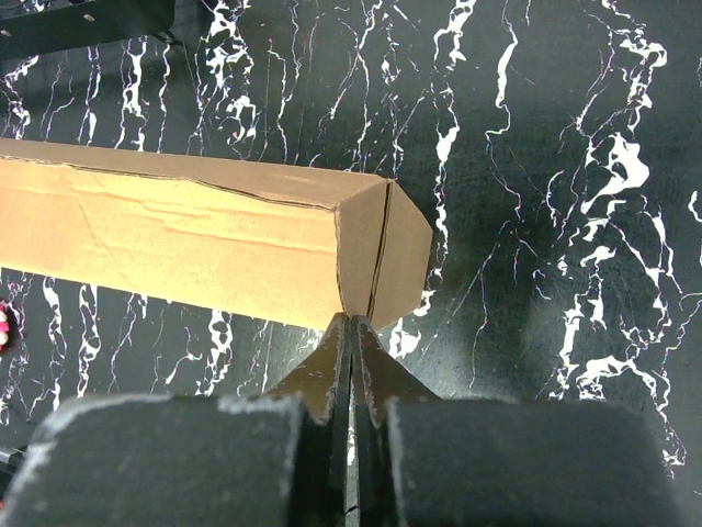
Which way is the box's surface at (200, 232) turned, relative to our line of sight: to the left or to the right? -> to the left
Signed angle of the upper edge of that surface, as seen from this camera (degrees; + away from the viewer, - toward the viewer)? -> -5
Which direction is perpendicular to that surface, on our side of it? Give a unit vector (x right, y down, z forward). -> x=-0.32, y=0.12, z=-0.94
